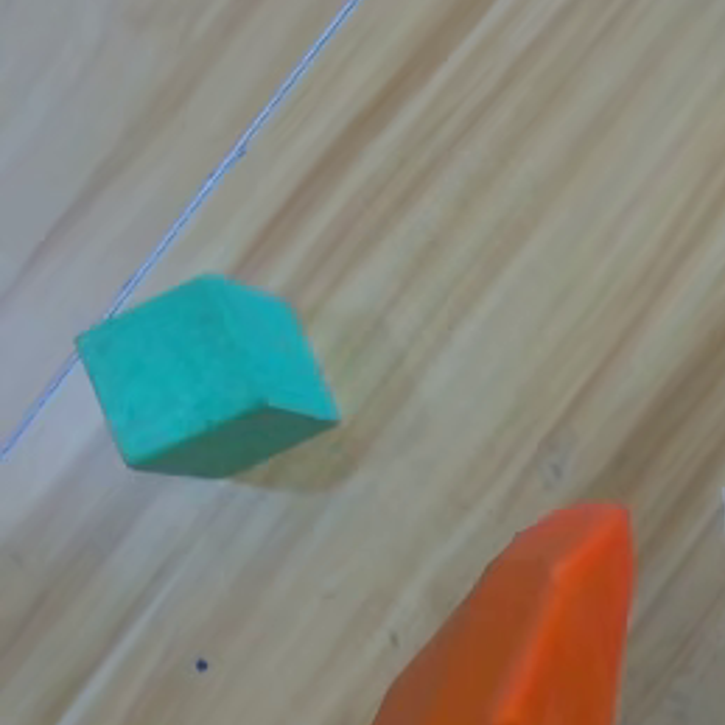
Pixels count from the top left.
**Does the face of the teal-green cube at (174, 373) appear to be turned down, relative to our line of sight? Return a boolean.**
False

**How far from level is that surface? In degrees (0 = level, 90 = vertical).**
0°.

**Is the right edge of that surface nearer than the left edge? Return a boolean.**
True

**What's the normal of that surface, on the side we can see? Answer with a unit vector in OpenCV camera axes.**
x=-0.44, y=-0.16, z=-0.88

